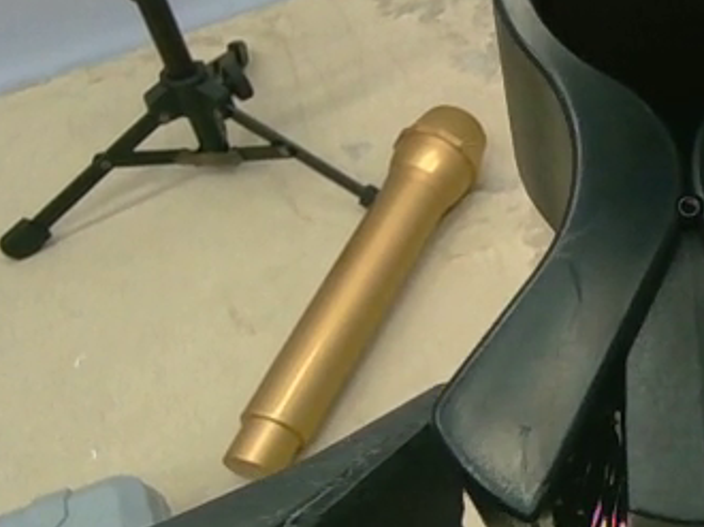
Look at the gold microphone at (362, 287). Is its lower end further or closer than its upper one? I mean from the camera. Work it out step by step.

Ends: lower (248, 478); upper (467, 112)
Axis, upper to lower (right, down, forward): [-0.44, 0.76, -0.48]
Result: Closer.

